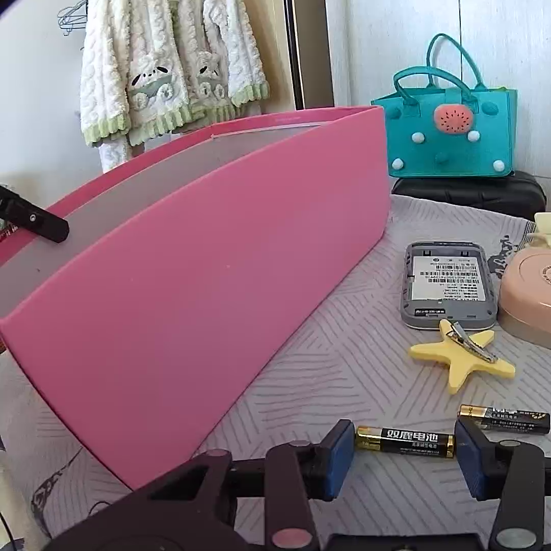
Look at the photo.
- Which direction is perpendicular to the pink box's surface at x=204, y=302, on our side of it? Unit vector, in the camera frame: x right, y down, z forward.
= [0.77, 0.14, -0.62]
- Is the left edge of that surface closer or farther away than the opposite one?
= Closer
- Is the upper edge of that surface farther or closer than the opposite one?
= Closer
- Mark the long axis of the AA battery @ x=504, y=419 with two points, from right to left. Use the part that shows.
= x=550, y=426 and x=459, y=412
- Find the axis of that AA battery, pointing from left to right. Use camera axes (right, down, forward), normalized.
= [0.85, 0.09, -0.51]
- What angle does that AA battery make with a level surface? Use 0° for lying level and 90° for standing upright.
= 1 degree
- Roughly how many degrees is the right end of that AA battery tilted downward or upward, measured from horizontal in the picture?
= Downward by 9 degrees
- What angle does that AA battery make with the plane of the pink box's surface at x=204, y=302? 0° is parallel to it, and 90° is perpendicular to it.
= 82 degrees
